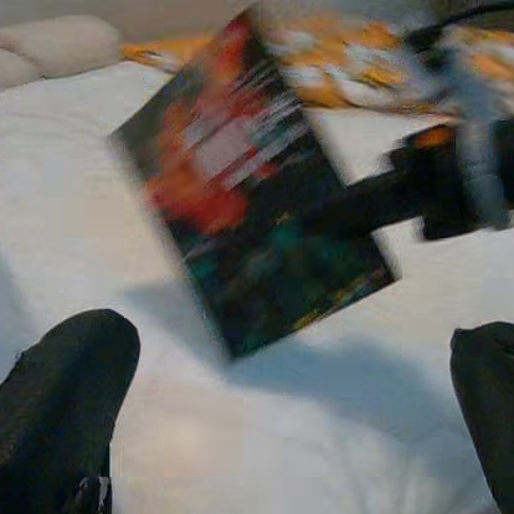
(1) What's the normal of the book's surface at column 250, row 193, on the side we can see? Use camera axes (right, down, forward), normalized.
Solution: x=-0.51, y=0.17, z=-0.85
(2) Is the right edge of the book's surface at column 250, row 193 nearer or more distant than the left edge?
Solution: Nearer.
